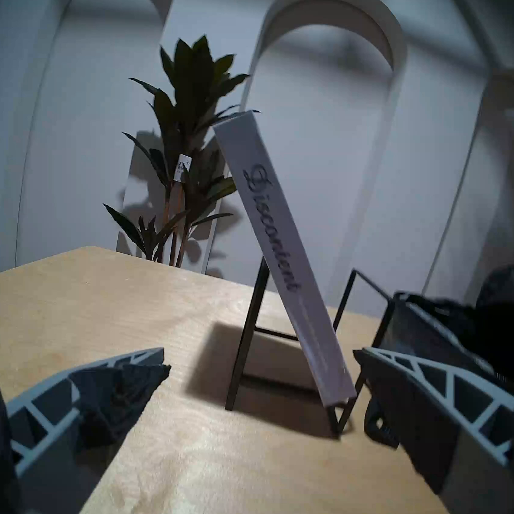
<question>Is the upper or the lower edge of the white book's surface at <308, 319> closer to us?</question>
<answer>the upper edge</answer>
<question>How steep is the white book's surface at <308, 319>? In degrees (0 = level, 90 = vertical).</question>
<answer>87 deg</answer>
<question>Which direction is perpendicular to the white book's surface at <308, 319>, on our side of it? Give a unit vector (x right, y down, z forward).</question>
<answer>[-0.05, 0.15, -0.99]</answer>
